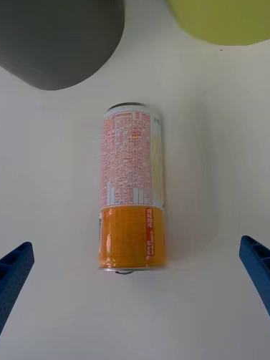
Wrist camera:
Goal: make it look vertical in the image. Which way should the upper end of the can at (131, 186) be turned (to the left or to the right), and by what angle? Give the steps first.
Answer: Ends: upper (134, 103); lower (129, 273)
Result: Turn it left by 2 degrees.
